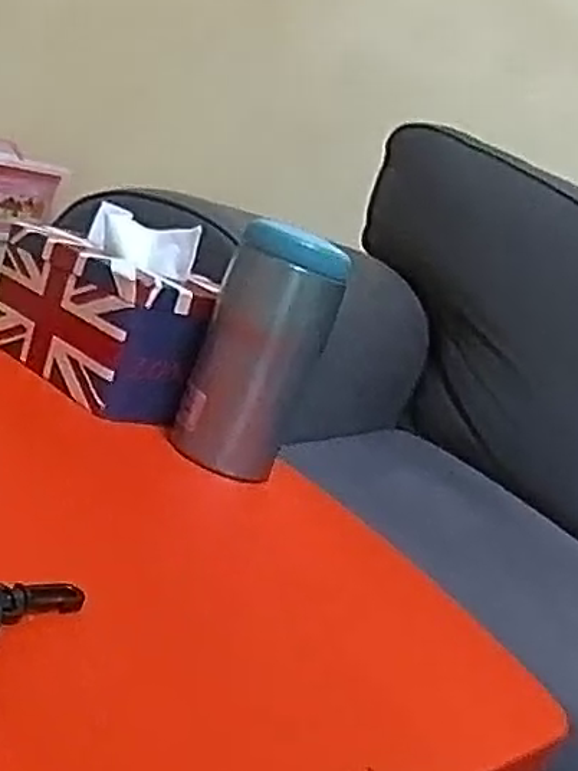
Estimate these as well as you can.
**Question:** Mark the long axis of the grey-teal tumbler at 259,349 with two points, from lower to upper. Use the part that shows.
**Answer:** 214,470 and 302,229

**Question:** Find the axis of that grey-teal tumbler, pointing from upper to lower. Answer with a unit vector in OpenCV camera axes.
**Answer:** [-0.37, 0.91, 0.20]

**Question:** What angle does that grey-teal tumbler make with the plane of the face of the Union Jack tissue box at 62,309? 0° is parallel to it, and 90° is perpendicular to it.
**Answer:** 0 degrees

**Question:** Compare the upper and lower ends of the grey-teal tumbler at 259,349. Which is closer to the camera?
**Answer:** upper

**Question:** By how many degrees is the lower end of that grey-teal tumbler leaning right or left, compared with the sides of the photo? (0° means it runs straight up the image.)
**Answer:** 20 degrees left

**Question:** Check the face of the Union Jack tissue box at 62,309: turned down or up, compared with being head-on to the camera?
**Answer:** up

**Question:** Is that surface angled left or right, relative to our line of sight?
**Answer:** left

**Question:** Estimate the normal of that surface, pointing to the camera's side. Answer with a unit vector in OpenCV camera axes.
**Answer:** [-0.66, -0.11, -0.74]

